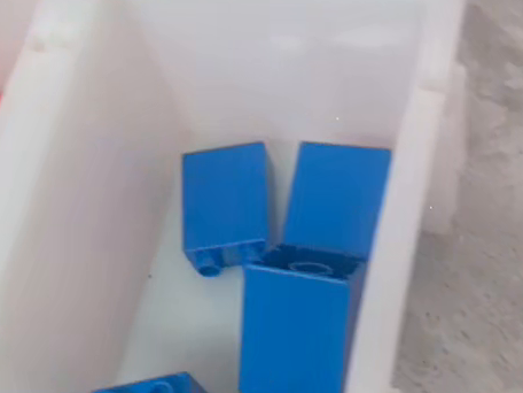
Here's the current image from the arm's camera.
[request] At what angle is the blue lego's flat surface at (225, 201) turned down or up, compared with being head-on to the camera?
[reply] 32 deg up
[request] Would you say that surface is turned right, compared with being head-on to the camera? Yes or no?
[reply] no
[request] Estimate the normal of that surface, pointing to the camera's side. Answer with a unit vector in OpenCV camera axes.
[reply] [-0.26, -0.51, -0.82]
